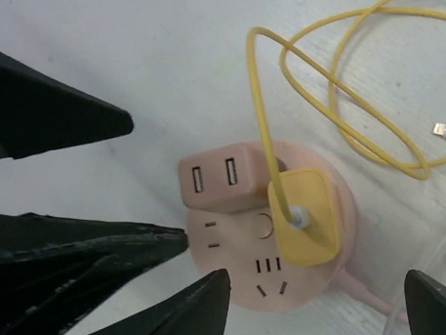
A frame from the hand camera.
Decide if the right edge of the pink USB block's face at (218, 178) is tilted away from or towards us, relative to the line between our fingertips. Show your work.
Normal (right, down, forward): x=-0.50, y=-0.15, z=-0.86
Line between the fingertips: x=0.97, y=-0.02, z=-0.24
Result: towards us
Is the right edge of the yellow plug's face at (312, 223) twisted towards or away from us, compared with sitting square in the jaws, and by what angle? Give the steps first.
Normal (right, down, forward): x=-0.43, y=-0.13, z=-0.89
Line between the fingertips: x=0.97, y=-0.02, z=-0.24
Result: 11 degrees towards us
